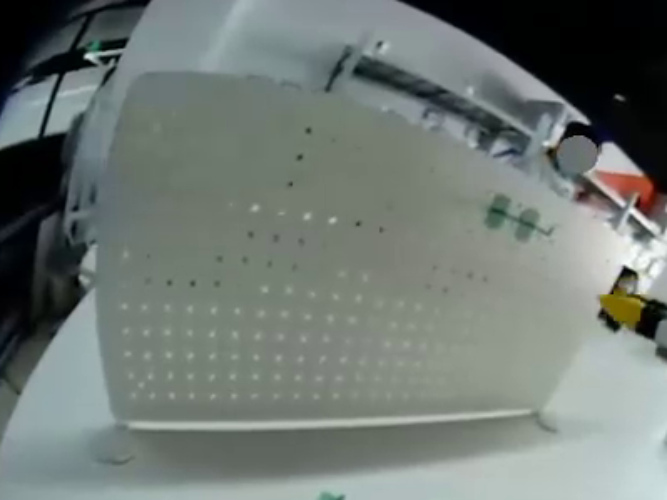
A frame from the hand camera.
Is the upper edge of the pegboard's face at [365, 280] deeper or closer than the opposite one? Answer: Closer
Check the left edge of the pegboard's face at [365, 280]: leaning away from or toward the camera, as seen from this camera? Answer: Toward
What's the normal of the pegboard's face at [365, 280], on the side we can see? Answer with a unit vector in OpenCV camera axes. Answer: (0.19, 0.27, -0.94)
